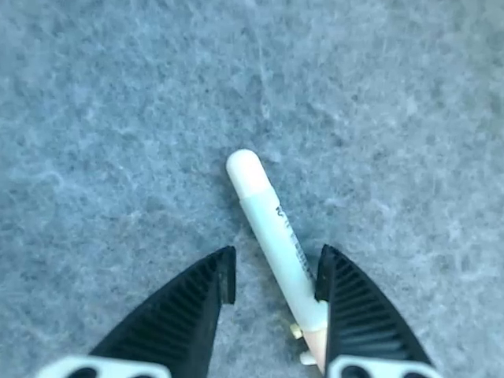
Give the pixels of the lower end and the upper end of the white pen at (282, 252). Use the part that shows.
(332, 369) and (238, 150)
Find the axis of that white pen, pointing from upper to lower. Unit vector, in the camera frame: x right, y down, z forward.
(0.40, 0.92, 0.05)
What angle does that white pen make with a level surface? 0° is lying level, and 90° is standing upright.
4 degrees
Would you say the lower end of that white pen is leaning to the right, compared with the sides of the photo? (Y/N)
Y
